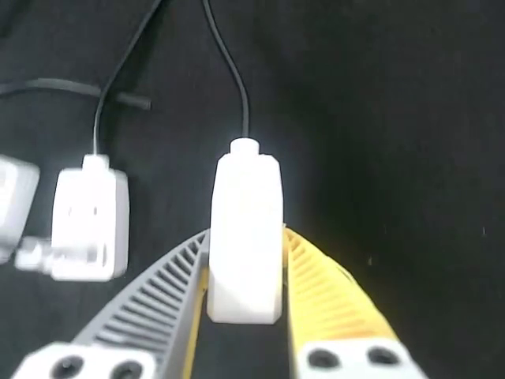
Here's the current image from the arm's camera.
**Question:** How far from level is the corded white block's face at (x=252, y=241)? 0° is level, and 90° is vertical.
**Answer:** 8 deg

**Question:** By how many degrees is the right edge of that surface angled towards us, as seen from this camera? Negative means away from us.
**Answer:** -3

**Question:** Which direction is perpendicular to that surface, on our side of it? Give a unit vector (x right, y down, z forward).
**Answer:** (0.05, -0.20, -0.98)

